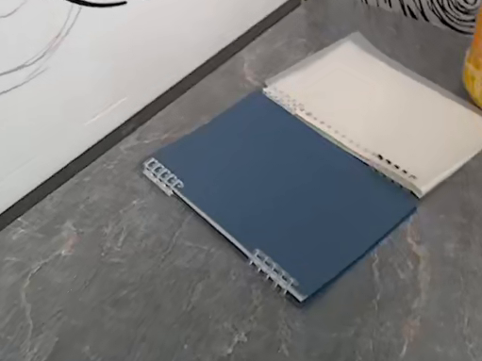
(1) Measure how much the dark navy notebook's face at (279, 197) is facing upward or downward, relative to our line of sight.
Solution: Up by 46°
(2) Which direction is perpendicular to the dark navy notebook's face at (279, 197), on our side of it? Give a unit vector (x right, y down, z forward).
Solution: (-0.01, -0.73, -0.68)
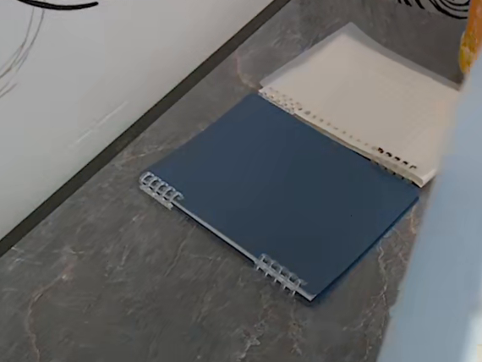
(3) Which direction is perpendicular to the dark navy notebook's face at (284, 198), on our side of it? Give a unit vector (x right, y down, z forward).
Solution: (-0.11, -0.73, -0.68)
